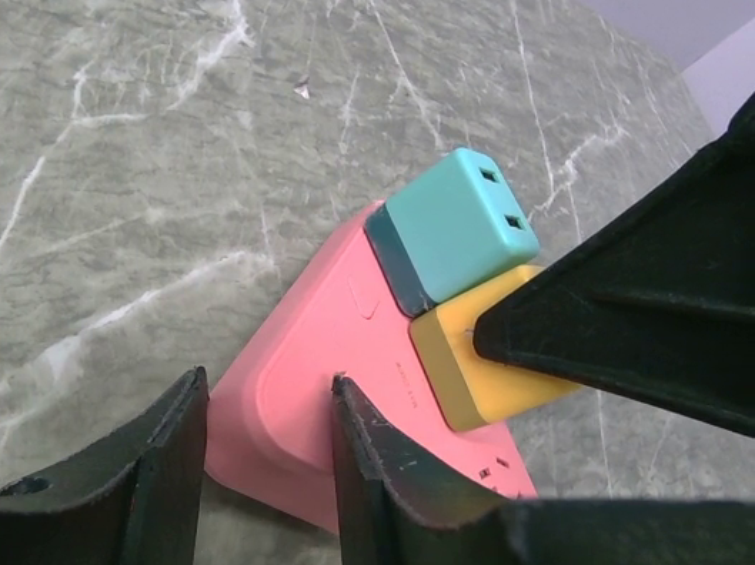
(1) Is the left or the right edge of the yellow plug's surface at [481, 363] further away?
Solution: Left
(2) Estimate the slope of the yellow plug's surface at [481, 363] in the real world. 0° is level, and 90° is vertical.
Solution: 65°
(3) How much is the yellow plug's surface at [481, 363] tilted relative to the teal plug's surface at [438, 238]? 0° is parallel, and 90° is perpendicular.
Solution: 13°
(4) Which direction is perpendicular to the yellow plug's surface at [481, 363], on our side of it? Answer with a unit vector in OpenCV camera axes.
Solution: [-0.35, -0.02, -0.94]
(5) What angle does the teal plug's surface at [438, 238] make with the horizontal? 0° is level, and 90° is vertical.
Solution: 78°
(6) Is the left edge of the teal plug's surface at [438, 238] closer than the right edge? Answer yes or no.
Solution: No
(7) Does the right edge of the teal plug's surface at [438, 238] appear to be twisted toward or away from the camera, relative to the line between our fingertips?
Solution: Toward
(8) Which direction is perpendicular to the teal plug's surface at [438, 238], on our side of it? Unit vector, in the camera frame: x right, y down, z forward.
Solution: [-0.54, 0.04, -0.84]
